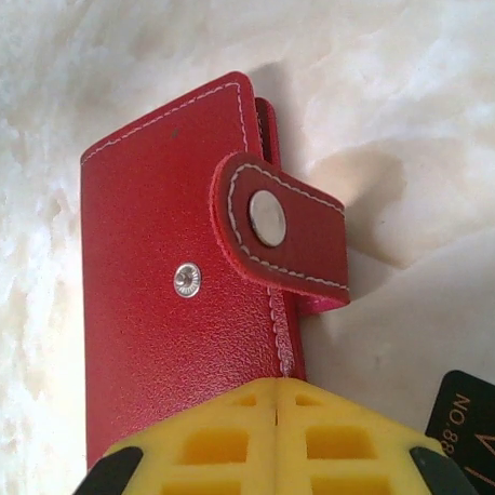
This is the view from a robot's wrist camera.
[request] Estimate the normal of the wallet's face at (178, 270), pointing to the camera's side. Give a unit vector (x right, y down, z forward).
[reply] [-0.62, -0.12, -0.78]
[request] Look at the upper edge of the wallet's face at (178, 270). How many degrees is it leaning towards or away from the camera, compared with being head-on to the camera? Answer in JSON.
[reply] {"direction": "away", "degrees": 6}
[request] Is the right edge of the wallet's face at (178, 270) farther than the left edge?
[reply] no
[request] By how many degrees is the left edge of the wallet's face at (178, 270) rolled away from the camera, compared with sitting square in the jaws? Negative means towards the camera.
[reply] 35
